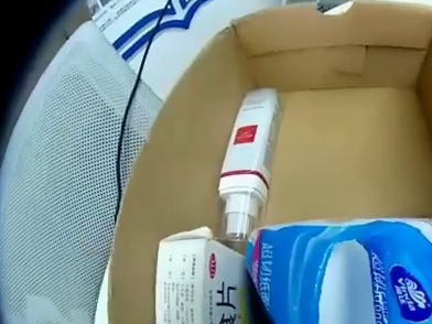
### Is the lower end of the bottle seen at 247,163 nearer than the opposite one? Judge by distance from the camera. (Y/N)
Y

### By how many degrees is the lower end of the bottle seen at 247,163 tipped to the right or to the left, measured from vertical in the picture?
10 deg to the left.

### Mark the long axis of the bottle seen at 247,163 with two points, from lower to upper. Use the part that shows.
238,241 and 265,88

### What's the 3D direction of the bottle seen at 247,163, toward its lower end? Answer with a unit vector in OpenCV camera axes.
[-0.18, 0.87, -0.46]

